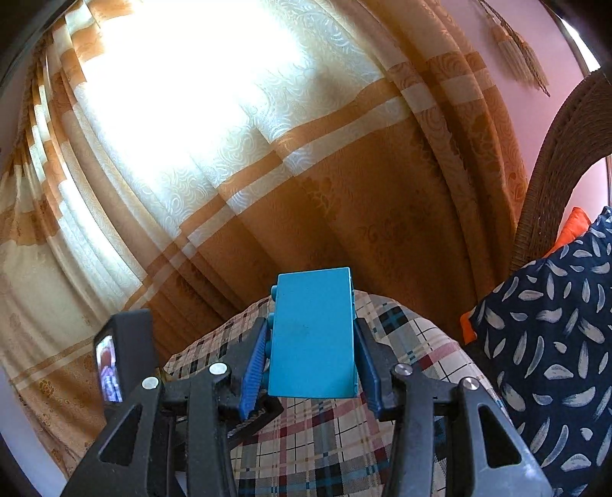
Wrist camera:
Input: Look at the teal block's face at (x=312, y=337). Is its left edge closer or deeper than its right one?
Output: Deeper
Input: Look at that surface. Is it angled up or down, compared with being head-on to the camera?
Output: Up
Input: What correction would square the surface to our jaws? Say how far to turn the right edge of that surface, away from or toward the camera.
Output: Turn it 12° away from the camera
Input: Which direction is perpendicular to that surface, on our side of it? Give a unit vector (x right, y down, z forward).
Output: x=-0.21, y=-0.58, z=-0.79
